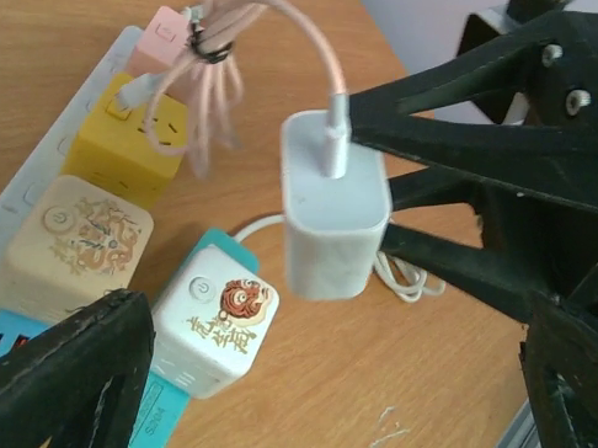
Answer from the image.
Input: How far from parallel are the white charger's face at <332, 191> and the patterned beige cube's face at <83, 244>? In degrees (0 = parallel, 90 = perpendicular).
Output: 38°
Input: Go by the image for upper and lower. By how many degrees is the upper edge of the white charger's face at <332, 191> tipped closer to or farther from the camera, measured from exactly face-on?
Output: farther by 28°
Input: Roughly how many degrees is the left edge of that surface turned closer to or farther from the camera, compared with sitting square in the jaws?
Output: 0°
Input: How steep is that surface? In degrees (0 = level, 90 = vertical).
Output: 37°
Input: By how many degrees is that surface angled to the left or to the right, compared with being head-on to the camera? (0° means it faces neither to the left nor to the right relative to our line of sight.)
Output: 0°
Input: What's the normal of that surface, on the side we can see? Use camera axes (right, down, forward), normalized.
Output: (-0.06, -0.41, -0.91)
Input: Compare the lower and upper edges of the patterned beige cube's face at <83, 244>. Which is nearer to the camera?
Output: lower
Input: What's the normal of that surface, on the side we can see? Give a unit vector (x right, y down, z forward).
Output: (0.55, -0.41, -0.72)
